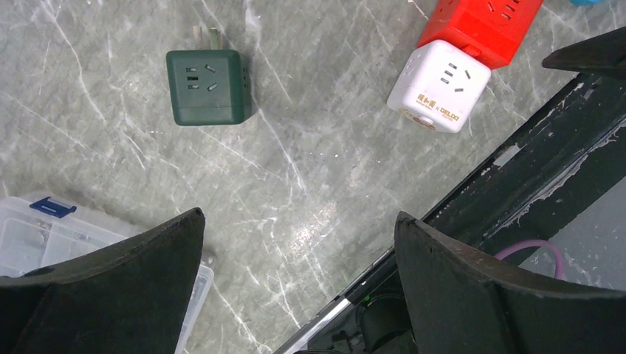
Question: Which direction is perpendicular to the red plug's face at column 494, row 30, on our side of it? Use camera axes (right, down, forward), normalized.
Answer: x=0.11, y=0.17, z=-0.98

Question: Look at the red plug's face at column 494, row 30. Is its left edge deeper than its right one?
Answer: no

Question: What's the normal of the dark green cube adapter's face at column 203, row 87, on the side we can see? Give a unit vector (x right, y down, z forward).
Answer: x=0.06, y=0.25, z=-0.97

